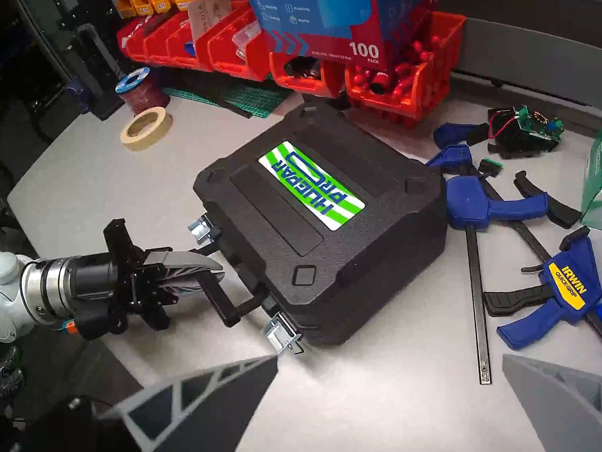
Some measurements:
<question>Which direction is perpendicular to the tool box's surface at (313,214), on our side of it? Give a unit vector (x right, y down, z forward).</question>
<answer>x=-0.32, y=-0.58, z=-0.75</answer>
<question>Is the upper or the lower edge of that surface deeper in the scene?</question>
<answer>Upper.</answer>
